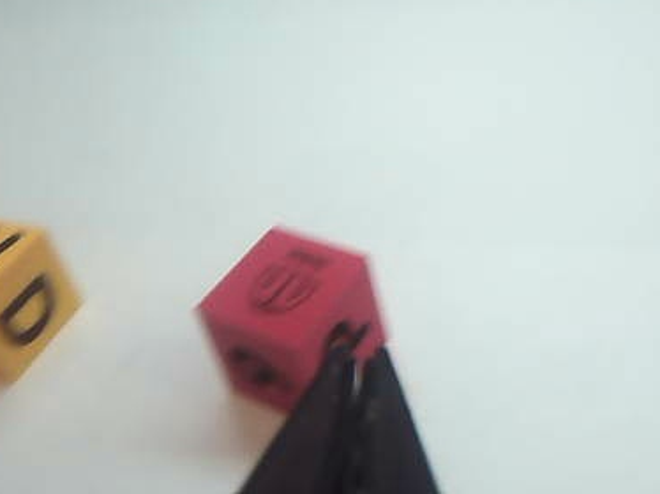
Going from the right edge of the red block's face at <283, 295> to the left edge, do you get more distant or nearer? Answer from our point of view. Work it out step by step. Normal (right, down, forward): (-0.19, -0.71, -0.68)
Result: more distant
